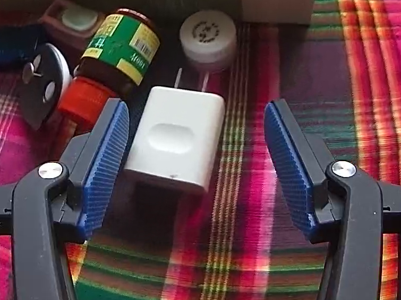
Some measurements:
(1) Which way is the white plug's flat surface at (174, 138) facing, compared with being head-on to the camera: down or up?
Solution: up
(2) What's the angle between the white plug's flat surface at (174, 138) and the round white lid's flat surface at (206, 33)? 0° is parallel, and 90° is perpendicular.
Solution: 3°
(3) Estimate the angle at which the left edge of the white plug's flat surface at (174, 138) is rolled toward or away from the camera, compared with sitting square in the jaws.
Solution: away by 7°
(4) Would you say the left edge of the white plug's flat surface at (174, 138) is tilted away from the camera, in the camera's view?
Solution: yes
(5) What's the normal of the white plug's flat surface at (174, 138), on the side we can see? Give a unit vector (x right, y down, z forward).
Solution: [-0.09, -0.32, -0.94]
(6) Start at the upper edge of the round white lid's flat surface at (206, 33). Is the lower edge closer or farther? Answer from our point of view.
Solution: closer
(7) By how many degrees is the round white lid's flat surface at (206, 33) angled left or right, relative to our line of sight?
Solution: left by 7°
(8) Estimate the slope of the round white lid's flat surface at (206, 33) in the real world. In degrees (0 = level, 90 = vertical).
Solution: 2°
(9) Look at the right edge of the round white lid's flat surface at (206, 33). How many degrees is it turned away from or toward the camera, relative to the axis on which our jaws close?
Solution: toward by 8°
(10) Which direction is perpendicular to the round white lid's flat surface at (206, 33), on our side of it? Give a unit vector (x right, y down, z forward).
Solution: [-0.12, -0.28, -0.95]
